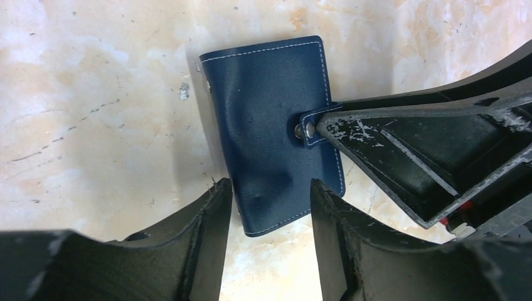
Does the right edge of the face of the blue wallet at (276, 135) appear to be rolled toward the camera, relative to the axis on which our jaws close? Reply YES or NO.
NO
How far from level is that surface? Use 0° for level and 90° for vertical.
4°
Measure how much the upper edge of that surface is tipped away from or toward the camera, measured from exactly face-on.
toward by 5°
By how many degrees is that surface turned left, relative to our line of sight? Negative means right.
-26
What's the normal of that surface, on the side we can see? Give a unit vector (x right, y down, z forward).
(0.40, 0.14, -0.91)
